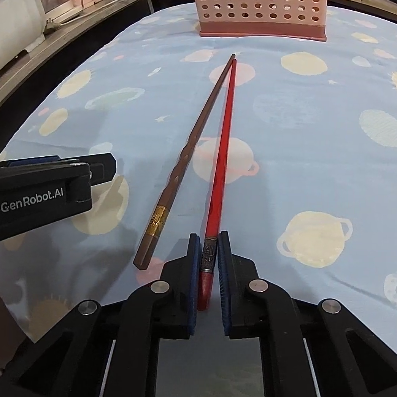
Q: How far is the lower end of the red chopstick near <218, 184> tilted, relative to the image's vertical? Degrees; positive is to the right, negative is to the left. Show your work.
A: Ends: lower <200, 310>; upper <234, 58>
Result: -8
